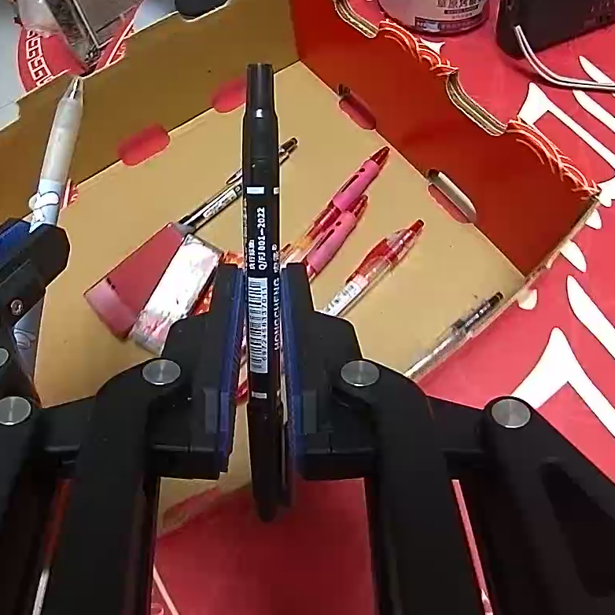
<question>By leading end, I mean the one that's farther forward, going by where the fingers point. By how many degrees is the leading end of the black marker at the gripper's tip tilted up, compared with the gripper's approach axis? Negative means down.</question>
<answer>48</answer>
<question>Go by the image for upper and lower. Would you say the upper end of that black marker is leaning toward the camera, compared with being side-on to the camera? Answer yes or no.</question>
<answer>no</answer>
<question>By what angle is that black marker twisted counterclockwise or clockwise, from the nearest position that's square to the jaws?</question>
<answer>counterclockwise by 2°</answer>
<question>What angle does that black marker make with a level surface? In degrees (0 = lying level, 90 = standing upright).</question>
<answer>12°</answer>
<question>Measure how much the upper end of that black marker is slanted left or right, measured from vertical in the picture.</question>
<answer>left by 2°</answer>
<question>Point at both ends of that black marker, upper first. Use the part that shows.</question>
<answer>(257, 64) and (270, 520)</answer>
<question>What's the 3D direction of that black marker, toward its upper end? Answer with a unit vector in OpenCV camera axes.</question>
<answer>x=-0.05, y=-0.99, z=0.15</answer>
